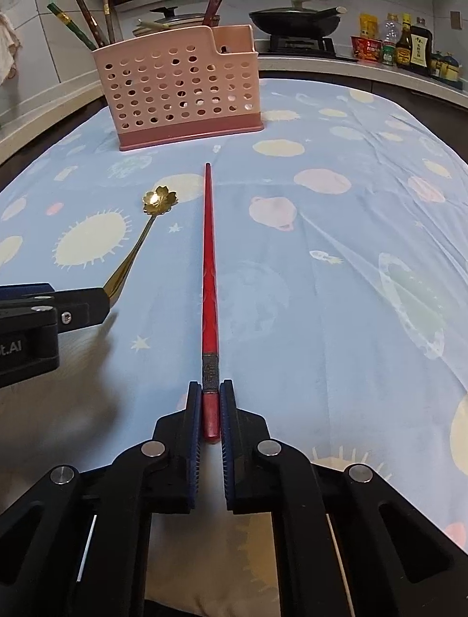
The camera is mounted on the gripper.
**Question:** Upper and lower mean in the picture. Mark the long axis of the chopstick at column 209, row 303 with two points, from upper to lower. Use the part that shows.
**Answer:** column 208, row 163 and column 211, row 443

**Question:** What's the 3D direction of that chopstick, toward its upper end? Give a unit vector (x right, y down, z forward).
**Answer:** x=-0.06, y=-0.79, z=0.62

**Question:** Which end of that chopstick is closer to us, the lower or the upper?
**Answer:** The lower end.

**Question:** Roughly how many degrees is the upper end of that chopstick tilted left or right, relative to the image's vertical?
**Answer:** Left by 1°.

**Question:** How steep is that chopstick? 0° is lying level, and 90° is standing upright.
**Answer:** 1°.

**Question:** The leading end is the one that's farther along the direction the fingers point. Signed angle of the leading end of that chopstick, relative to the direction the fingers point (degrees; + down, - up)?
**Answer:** -39

